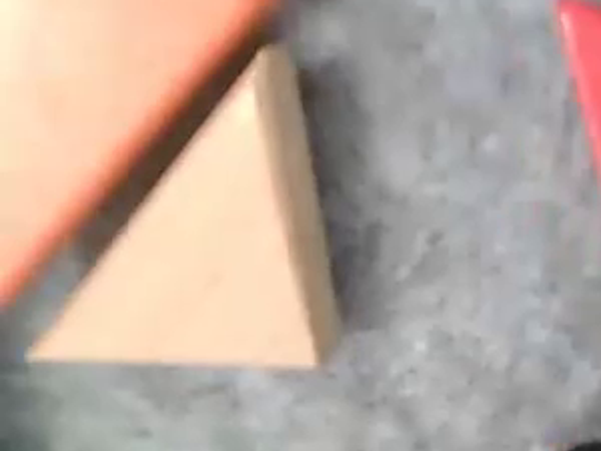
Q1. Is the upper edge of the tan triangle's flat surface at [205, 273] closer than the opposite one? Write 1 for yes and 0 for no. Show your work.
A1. Normal (right, down, forward): x=-0.34, y=0.36, z=-0.87
Result: 1

